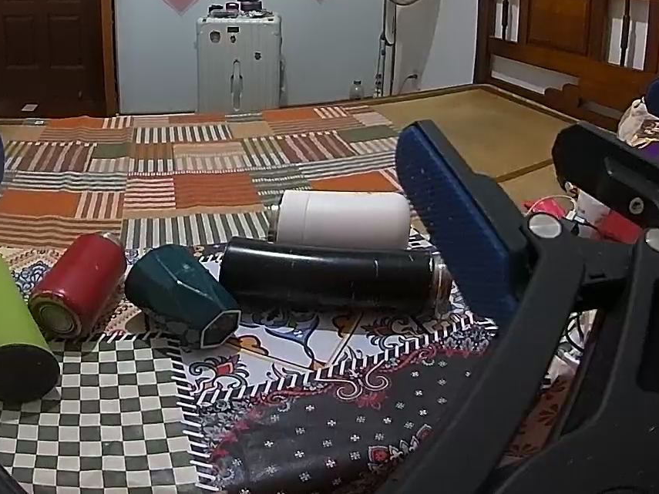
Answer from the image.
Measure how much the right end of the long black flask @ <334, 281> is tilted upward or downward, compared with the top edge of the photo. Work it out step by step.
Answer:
Ends: right <451, 281>; left <217, 268>
Result: 3 degrees downward
